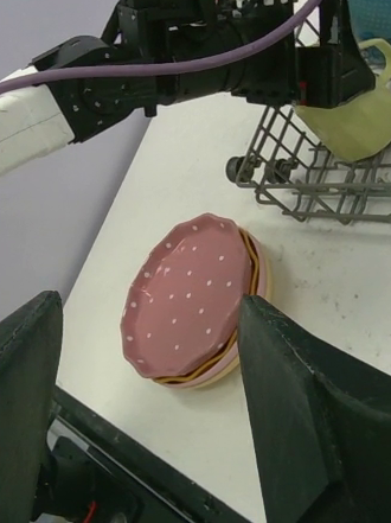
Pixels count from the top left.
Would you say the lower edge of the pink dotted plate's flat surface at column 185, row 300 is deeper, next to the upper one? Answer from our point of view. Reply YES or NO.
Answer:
NO
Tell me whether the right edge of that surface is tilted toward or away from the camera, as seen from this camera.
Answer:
toward
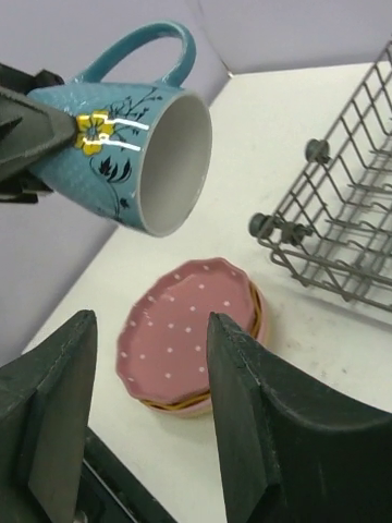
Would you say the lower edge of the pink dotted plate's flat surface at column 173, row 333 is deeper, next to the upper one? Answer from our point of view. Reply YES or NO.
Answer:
NO
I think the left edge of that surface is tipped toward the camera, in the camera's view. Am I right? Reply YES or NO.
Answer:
NO
